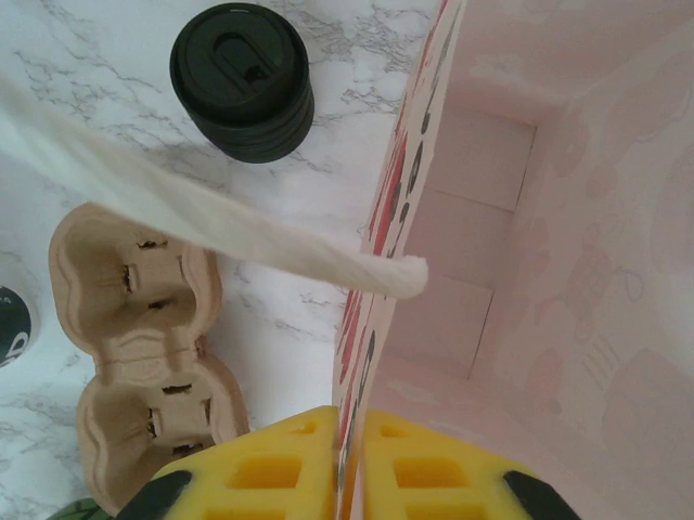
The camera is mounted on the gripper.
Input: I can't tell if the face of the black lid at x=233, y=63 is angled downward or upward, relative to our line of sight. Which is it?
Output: Up.
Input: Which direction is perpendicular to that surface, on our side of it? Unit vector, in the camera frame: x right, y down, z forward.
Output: (0.02, -0.12, -0.99)
